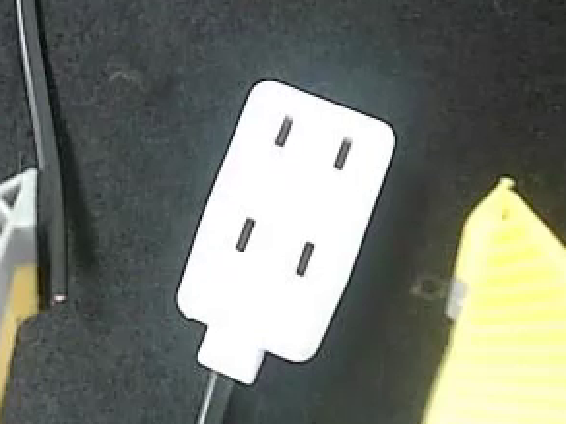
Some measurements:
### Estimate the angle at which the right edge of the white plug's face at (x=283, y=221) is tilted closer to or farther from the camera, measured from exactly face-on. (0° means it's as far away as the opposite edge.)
farther from the camera by 5°

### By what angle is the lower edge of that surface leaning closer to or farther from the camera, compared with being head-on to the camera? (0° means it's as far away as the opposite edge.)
closer to the camera by 6°

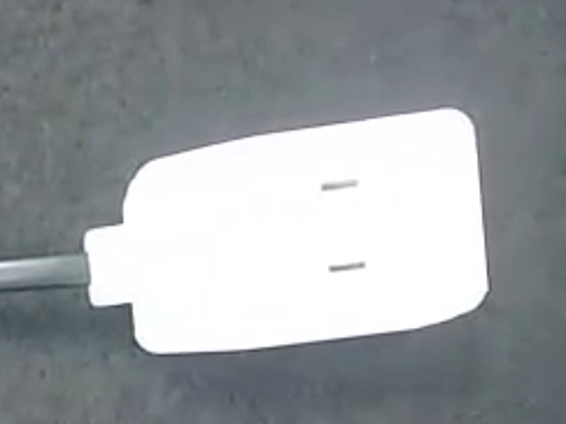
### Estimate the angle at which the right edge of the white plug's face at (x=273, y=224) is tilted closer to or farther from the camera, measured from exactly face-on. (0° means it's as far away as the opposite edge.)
farther from the camera by 4°

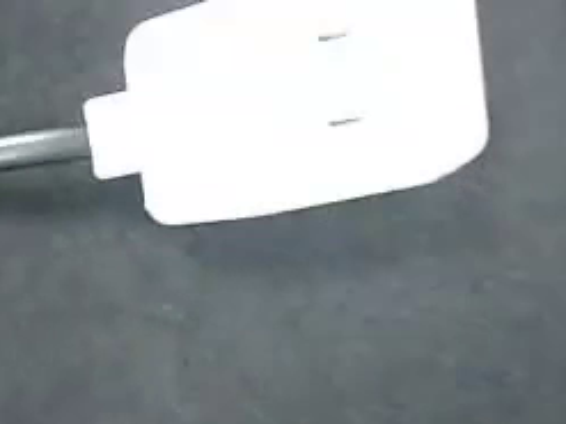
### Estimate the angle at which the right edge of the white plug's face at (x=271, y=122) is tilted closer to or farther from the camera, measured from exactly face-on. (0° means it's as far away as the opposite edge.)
closer to the camera by 6°

